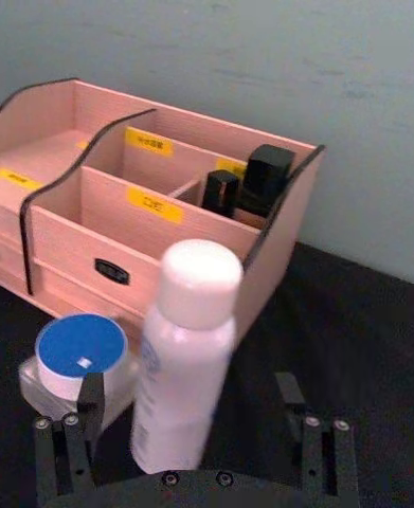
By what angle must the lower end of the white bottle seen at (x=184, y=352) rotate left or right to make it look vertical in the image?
Turn it 9 deg right
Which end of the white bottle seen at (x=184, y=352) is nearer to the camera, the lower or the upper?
Upper
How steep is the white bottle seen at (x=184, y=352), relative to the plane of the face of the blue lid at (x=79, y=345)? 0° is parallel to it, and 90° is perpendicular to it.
86 deg
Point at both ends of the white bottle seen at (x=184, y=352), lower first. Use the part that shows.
(x=164, y=477) and (x=202, y=240)
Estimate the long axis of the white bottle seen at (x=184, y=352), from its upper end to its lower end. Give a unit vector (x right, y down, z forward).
(-0.15, 0.87, 0.48)
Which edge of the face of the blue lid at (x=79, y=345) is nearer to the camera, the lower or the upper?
Lower
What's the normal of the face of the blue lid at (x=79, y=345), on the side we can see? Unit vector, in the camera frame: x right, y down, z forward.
(0.13, -0.83, -0.54)
